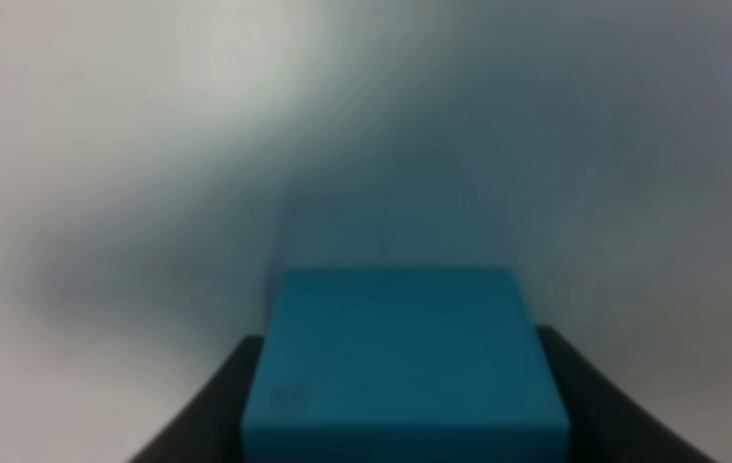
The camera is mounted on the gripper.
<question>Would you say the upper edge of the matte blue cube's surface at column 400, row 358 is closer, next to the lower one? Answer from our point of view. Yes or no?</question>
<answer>no</answer>
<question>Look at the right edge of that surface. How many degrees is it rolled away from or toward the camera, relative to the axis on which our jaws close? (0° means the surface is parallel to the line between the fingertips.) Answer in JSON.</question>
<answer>{"direction": "none", "degrees": 0}</answer>
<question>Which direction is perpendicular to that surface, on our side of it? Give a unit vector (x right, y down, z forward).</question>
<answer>x=-0.01, y=-0.87, z=-0.50</answer>
